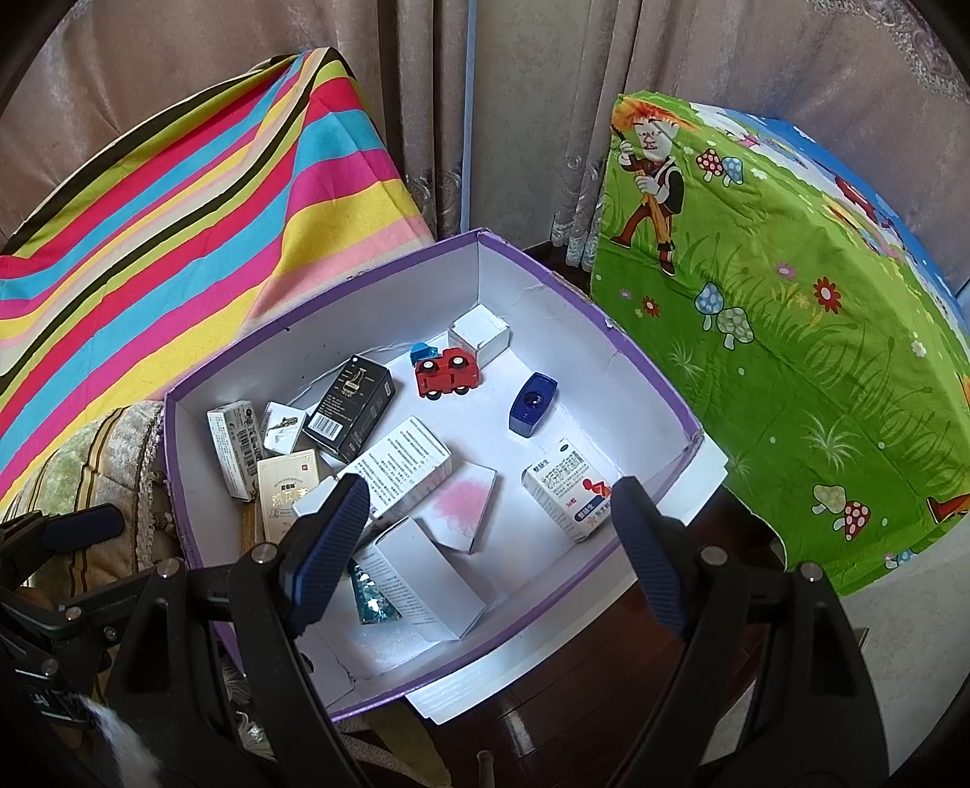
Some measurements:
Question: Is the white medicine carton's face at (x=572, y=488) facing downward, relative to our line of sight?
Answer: No.

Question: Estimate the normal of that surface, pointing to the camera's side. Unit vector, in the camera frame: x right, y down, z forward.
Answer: (-0.01, -0.48, -0.88)

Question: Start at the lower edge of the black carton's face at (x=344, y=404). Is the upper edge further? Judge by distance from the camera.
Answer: Yes.

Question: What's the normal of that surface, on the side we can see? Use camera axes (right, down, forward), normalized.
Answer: (0.05, -0.48, -0.87)

